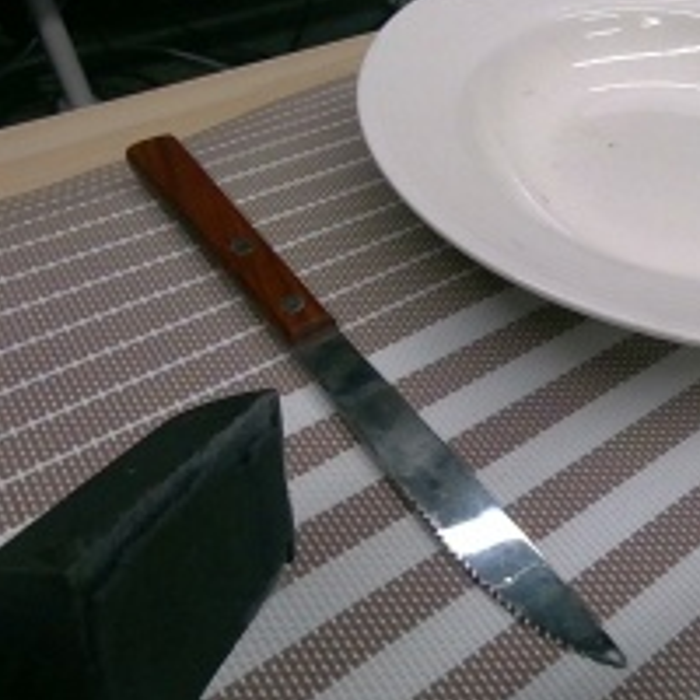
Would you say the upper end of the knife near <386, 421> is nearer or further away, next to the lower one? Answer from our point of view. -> further away
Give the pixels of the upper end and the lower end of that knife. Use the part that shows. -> <146, 137> and <606, 681>
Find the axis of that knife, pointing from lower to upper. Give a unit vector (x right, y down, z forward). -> x=-0.53, y=-0.63, z=0.57
